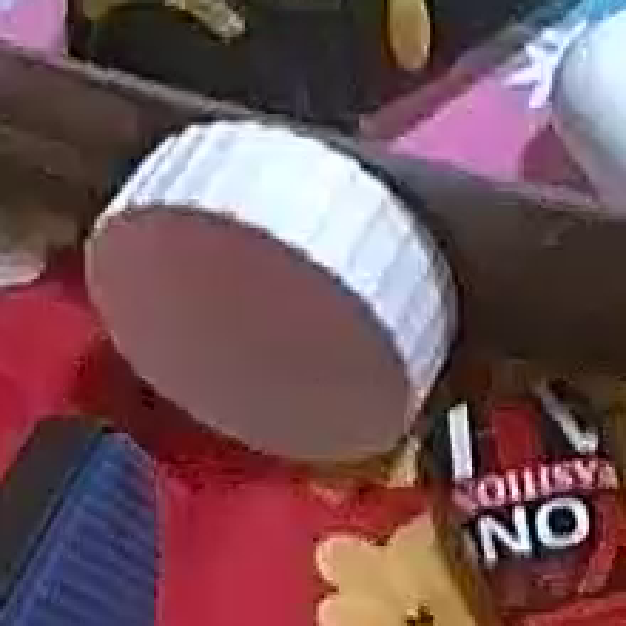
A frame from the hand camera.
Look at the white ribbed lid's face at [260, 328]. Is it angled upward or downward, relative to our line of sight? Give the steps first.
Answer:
Normal (right, down, forward): [-0.45, 0.66, -0.61]
Result: Down
